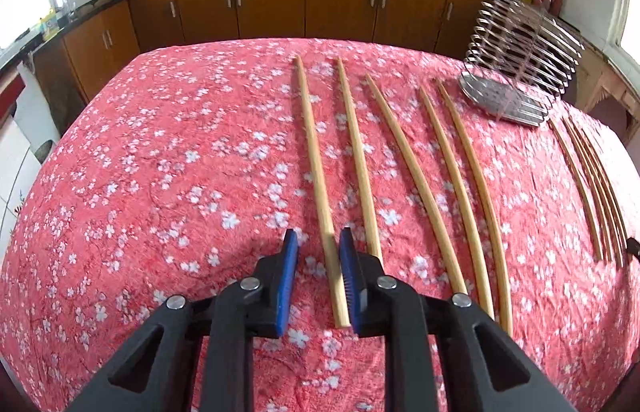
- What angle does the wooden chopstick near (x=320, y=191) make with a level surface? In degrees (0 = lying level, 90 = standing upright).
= 0 degrees
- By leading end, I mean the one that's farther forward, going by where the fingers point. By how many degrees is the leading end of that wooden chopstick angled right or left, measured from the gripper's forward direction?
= left by 9 degrees
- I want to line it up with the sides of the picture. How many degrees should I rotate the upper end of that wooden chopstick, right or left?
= turn it right by 9 degrees
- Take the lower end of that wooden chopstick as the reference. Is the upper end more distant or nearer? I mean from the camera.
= more distant
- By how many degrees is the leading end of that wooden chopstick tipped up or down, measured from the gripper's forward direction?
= up by 37 degrees
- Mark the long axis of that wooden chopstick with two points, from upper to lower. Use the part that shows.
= (x=298, y=55) and (x=342, y=327)
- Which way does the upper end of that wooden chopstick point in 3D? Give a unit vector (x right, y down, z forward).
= x=-0.13, y=-0.86, z=0.50
